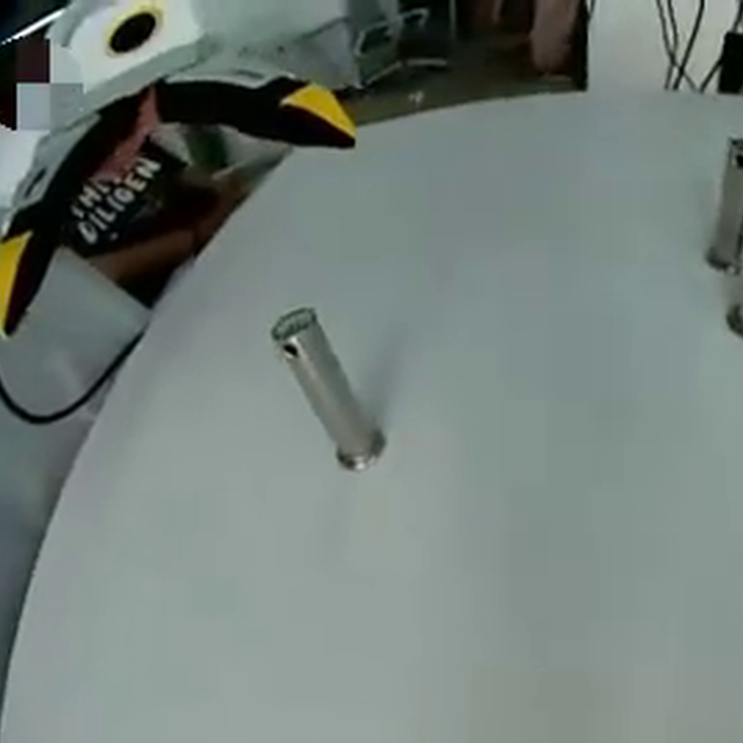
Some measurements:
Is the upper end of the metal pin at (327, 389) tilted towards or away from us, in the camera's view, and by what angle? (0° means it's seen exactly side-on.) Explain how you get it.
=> Ends: upper (287, 314); lower (370, 464)
Axis, lower to upper (right, down, forward): [-0.33, -0.70, -0.64]
Result: Towards by 40 degrees.
